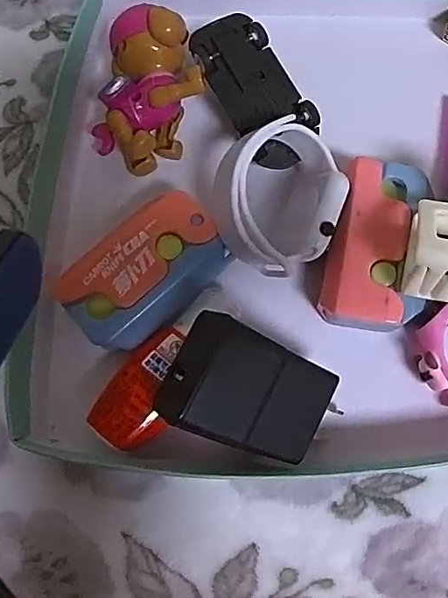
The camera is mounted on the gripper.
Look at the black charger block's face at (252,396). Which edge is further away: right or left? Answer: right
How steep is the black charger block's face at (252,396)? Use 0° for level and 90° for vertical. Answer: 29 degrees
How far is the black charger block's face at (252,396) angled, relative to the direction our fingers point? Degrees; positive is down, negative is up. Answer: -35
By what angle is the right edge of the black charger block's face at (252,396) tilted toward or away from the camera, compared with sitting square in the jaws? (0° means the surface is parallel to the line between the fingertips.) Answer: away by 24 degrees
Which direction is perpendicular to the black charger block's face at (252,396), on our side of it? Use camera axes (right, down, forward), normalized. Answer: x=0.35, y=0.06, z=-0.93
